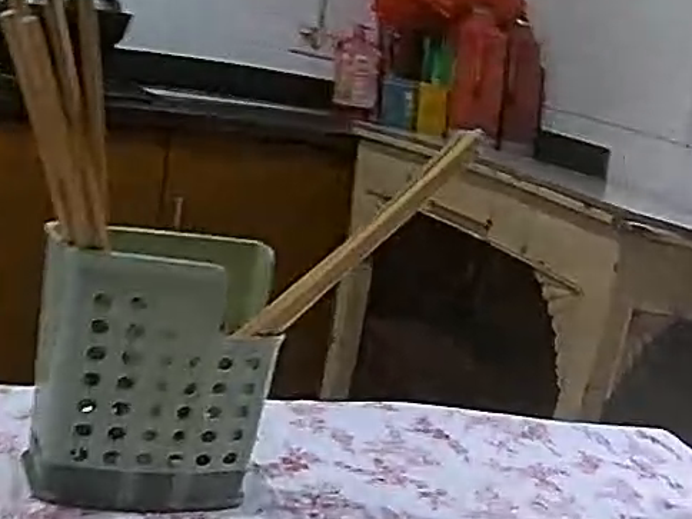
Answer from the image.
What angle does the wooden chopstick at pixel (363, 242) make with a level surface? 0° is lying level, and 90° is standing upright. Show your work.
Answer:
Ends: right (479, 135); left (242, 348)
Axis, left to right (right, down, forward): x=0.75, y=-0.63, z=-0.19
Up: x=0.22, y=-0.96, z=-0.18
Result: 53°.
